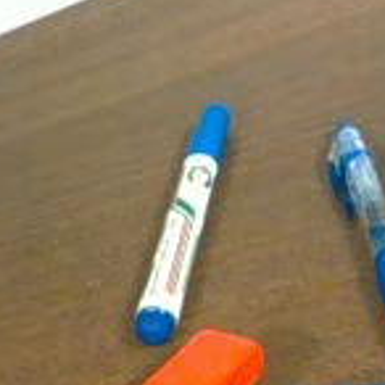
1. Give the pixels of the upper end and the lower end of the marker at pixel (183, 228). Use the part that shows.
(221, 105) and (147, 343)
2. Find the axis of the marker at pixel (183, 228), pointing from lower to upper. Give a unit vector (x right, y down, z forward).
(0.17, -0.60, 0.78)
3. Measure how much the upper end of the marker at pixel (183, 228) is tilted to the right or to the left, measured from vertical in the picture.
Right by 17°.
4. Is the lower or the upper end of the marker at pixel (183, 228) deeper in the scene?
Upper.
